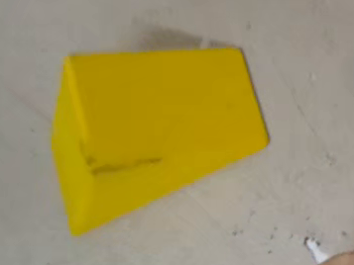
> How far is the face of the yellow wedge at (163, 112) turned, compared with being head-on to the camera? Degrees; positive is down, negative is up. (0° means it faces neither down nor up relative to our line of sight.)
-25
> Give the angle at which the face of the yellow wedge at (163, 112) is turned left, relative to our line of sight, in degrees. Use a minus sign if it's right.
-14
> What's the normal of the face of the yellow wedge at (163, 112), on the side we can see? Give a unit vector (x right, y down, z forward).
[0.24, -0.40, -0.89]
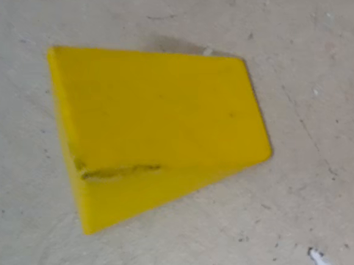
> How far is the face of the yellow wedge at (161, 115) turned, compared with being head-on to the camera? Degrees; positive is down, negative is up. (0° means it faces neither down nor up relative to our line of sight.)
-26
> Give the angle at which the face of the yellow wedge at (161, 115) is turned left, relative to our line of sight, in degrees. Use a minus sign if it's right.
-9
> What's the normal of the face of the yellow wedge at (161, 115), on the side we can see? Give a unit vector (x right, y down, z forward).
[0.16, -0.40, -0.90]
